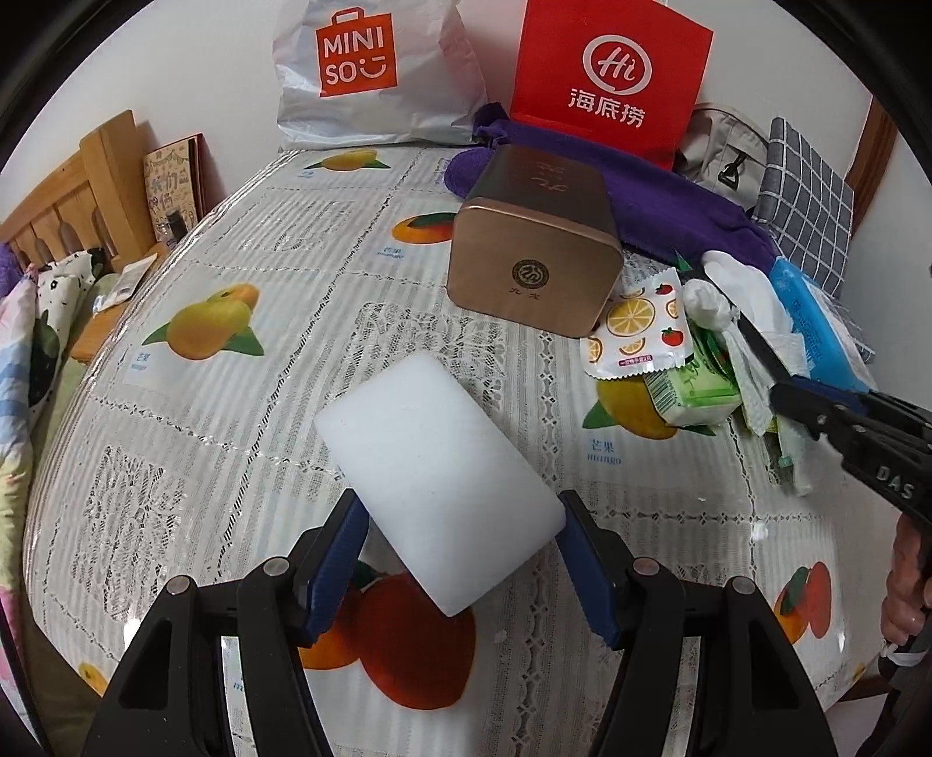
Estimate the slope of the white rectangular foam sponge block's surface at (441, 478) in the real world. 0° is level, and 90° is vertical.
8 deg
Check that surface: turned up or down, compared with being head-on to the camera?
up
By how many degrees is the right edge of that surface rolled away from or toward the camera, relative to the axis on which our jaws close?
toward the camera by 2 deg
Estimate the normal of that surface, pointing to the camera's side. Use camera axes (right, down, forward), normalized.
(0.00, -0.52, -0.85)
